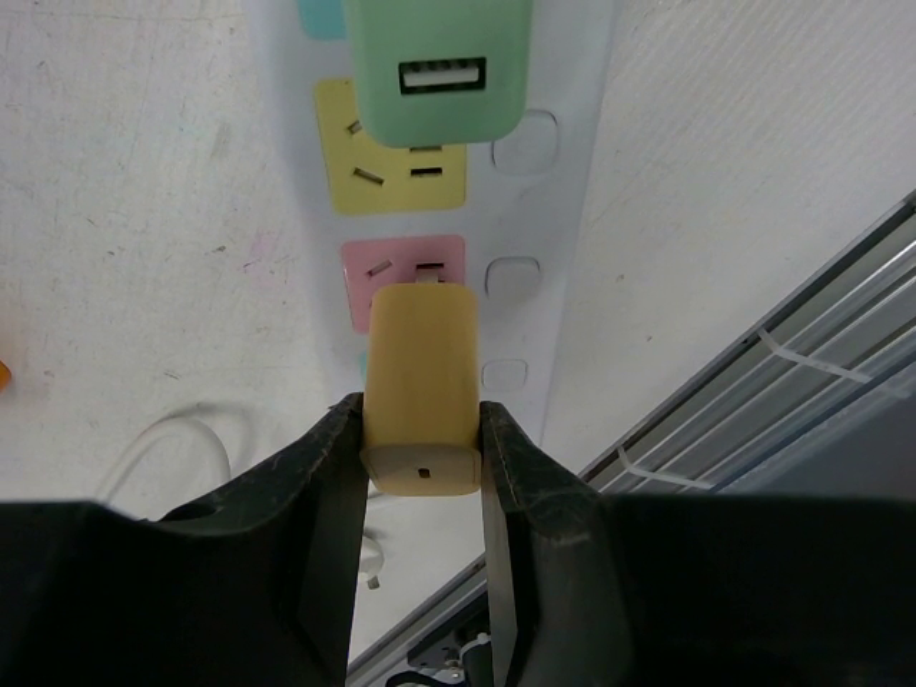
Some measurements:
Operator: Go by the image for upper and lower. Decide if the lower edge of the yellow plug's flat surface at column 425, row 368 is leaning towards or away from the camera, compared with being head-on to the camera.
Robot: towards the camera
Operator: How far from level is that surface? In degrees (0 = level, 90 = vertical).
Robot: 75°
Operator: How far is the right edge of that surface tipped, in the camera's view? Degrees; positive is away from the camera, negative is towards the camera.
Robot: 1
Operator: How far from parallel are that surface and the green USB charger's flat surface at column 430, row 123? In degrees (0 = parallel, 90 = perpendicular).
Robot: 79°
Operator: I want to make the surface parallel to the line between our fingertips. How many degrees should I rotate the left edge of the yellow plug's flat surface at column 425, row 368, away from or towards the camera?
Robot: turn it 3° away from the camera
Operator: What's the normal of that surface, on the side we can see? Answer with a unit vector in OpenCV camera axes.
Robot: [0.07, -0.52, -0.85]
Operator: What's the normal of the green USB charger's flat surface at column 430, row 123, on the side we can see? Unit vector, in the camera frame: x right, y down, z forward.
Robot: [0.12, 0.74, -0.66]
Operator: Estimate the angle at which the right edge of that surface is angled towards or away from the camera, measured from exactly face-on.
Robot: 5° away from the camera
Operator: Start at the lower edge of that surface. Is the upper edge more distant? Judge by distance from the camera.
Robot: no
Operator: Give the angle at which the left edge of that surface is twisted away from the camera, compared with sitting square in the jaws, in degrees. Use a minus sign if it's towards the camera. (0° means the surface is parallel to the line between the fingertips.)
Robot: -6
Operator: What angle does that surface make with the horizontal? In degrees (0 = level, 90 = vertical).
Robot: 4°
